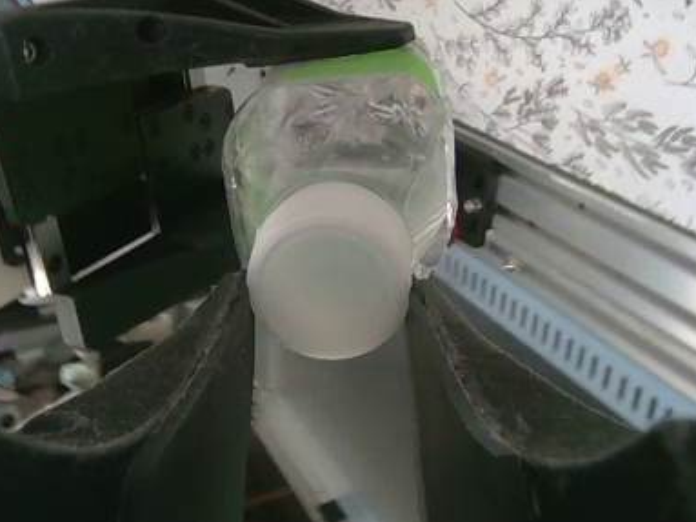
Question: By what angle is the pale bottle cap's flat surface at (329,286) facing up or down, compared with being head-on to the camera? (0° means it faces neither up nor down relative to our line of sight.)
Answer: 20 deg down

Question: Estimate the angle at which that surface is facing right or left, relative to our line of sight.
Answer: 4 deg left

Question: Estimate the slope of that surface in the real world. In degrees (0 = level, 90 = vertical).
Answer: 58 deg

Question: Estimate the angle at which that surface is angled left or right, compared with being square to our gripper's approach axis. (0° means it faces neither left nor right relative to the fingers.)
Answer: 3 deg left

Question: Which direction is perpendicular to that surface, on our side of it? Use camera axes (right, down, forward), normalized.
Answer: (-0.04, 0.30, -0.95)

